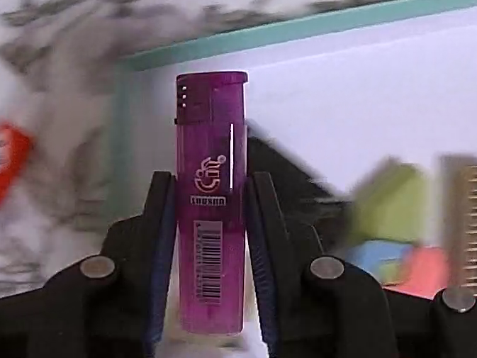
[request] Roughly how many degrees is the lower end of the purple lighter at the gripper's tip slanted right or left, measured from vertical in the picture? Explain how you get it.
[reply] Ends: lower (213,335); upper (210,70)
Result: right by 1°
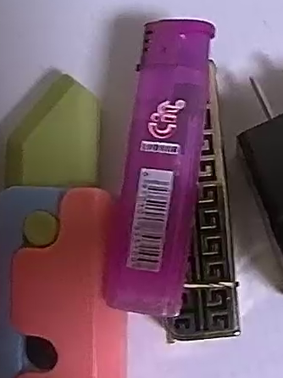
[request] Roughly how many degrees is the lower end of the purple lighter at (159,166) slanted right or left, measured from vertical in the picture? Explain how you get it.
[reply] Ends: lower (140,313); upper (176,17)
Result: left by 7°
